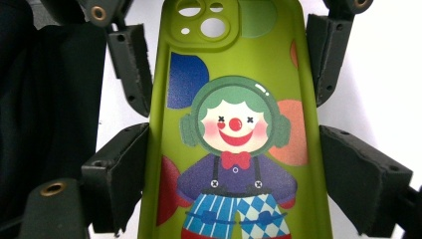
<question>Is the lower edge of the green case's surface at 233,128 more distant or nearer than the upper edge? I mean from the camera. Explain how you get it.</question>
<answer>Normal (right, down, forward): x=0.02, y=-0.30, z=-0.95
Result: Nearer.</answer>
